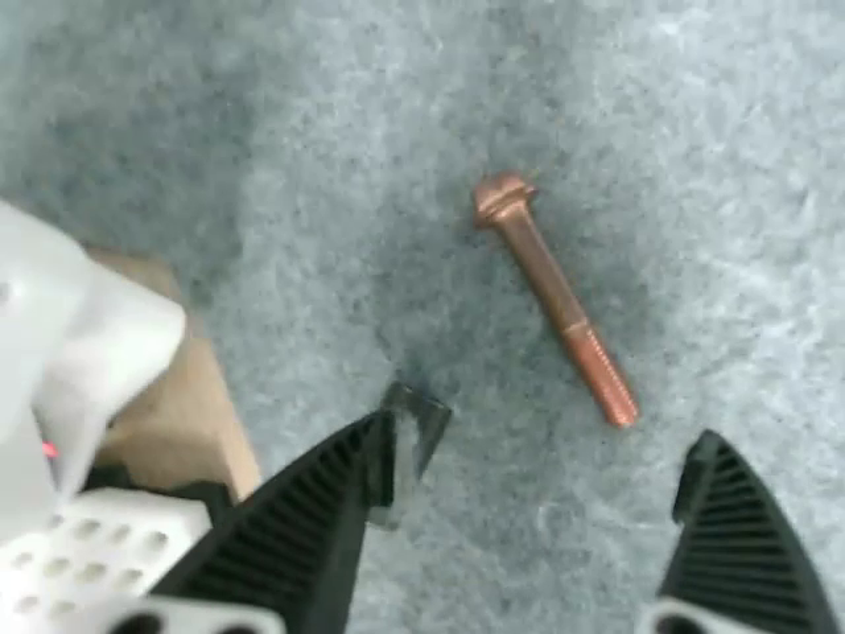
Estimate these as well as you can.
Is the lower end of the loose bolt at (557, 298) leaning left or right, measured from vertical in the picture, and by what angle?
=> 30 degrees right
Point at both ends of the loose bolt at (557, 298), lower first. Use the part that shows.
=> (630, 424) and (487, 177)
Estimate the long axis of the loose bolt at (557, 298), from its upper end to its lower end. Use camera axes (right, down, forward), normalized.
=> (0.50, 0.87, -0.02)
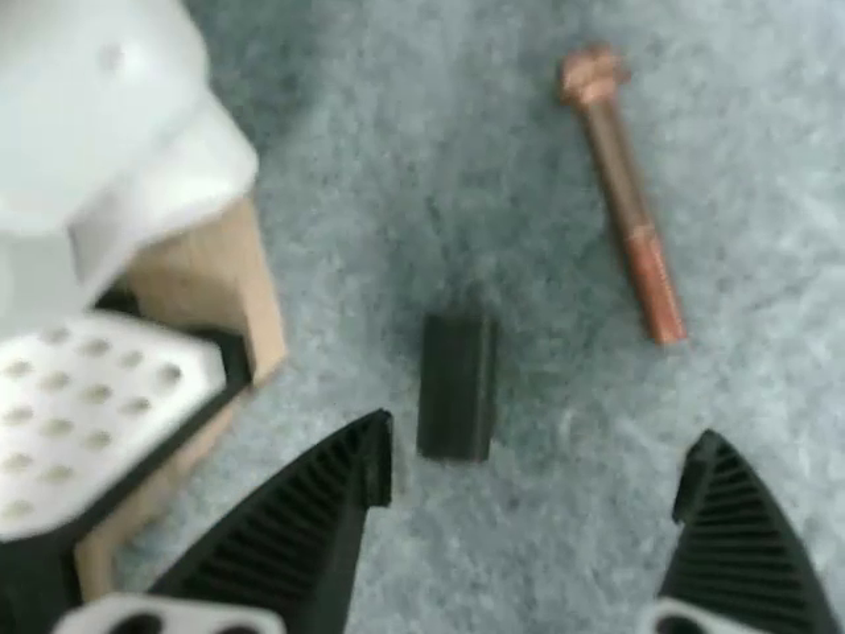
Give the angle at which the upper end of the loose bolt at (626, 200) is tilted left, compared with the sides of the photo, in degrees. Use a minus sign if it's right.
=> 17
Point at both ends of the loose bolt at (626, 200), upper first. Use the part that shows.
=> (580, 50) and (671, 343)
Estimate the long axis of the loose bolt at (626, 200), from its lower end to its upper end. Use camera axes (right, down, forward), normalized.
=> (-0.33, -0.94, -0.09)
